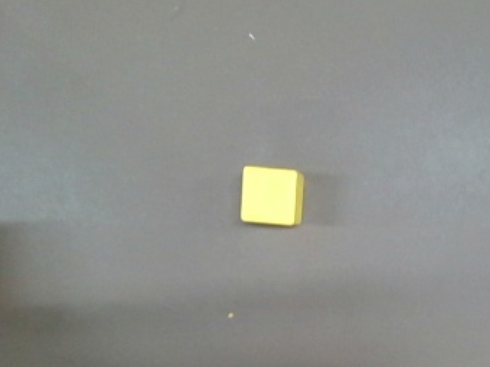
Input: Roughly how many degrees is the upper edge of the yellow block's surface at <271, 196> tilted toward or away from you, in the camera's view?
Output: 1° toward me
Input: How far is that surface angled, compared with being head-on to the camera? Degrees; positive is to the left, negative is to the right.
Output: 11
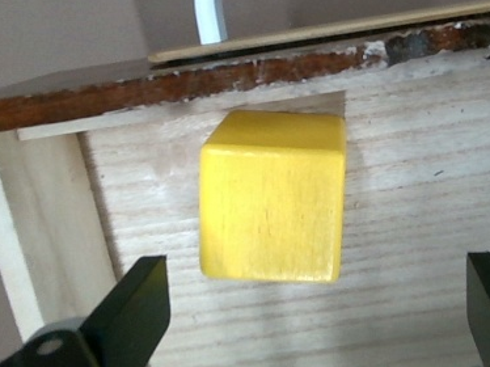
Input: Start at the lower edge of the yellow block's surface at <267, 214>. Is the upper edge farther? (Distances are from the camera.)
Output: no
